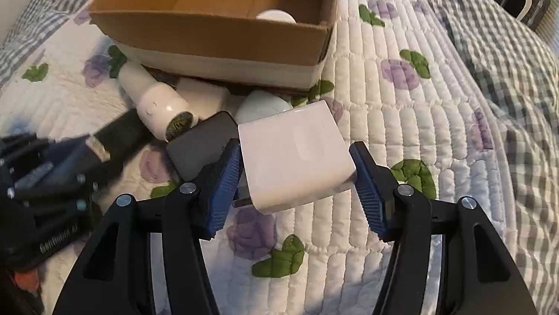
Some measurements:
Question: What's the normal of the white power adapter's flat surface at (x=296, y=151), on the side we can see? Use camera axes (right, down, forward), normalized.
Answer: (-0.13, -0.44, -0.89)

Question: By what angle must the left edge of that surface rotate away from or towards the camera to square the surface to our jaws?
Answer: turn it towards the camera by 4 deg

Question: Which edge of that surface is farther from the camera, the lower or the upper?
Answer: the upper edge

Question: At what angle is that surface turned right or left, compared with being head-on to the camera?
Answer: left by 5 deg

